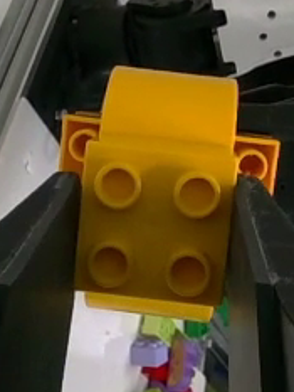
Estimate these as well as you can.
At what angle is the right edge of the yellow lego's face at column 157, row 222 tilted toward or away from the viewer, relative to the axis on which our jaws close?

2 deg toward

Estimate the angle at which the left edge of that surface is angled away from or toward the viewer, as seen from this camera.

4 deg away

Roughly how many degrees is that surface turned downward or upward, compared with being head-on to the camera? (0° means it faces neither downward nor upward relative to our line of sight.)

7 deg down

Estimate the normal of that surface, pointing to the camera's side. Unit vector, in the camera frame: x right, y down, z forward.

(-0.08, 0.08, -0.99)

